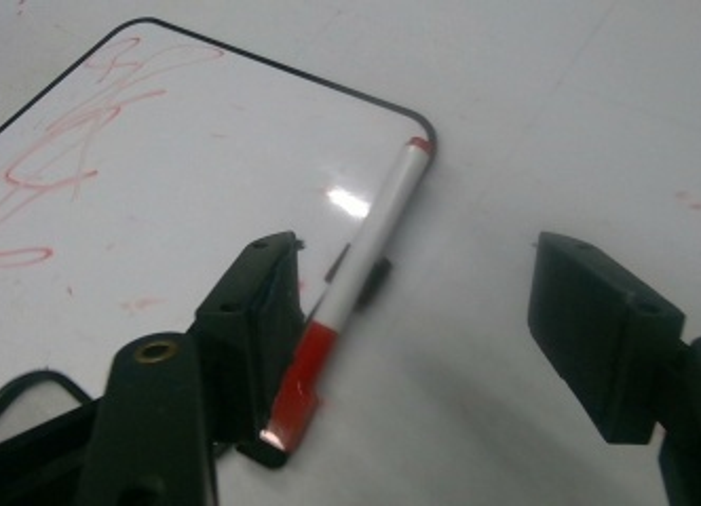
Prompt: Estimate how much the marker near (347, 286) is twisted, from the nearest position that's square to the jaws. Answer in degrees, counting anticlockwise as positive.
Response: -30

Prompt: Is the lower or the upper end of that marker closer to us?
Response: The lower end

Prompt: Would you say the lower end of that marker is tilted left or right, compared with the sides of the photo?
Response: Left

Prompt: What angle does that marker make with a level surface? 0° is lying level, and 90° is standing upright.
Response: 0°

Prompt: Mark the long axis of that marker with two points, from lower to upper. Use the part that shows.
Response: (268, 445) and (421, 138)

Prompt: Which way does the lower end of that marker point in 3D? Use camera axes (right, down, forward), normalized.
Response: [-0.43, 0.83, -0.35]

